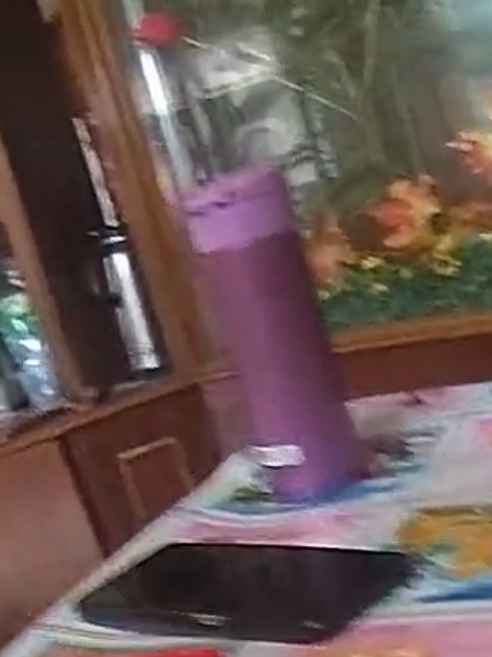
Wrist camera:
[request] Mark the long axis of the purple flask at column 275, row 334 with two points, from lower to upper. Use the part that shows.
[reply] column 324, row 496 and column 225, row 175
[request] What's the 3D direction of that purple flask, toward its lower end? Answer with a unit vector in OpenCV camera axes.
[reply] (0.29, 0.95, 0.06)
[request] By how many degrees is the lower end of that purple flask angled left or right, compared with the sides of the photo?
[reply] Right by 17 deg
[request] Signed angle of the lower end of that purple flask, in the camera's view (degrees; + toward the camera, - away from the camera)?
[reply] -5
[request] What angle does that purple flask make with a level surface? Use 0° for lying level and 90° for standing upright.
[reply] 88 deg
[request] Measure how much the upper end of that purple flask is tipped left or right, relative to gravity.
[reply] Left by 1 deg
